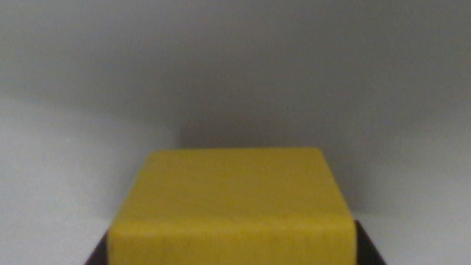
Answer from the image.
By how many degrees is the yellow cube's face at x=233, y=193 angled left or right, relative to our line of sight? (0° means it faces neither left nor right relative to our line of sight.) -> 0 deg
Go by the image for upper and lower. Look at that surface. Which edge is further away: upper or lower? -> upper
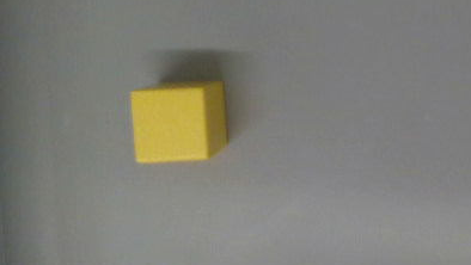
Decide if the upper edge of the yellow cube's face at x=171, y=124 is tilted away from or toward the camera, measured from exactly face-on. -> toward
